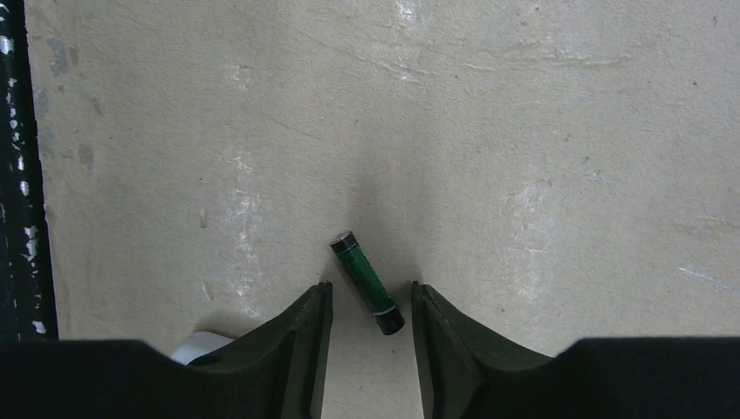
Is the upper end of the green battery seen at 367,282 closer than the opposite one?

yep

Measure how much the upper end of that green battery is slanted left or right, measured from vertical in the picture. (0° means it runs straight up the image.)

left by 31°

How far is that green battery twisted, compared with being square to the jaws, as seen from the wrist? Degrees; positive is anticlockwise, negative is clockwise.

35

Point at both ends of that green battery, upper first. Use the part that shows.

339,235 and 396,331

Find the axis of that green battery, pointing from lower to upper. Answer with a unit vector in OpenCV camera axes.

(-0.49, -0.86, -0.14)

